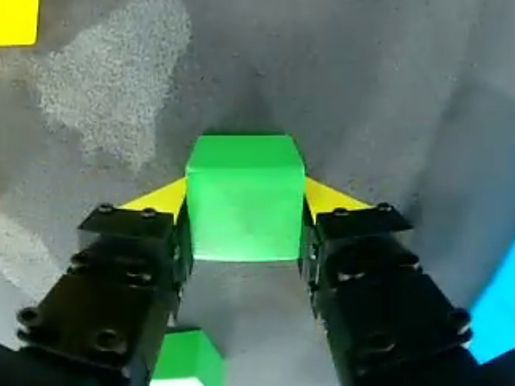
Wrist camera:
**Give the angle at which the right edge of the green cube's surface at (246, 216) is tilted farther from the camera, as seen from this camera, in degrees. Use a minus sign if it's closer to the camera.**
1

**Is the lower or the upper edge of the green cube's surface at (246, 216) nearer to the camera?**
Upper.

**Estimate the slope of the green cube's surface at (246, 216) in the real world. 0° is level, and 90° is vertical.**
1°.

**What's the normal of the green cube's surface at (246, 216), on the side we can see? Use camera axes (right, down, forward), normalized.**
[0.04, 0.45, -0.89]

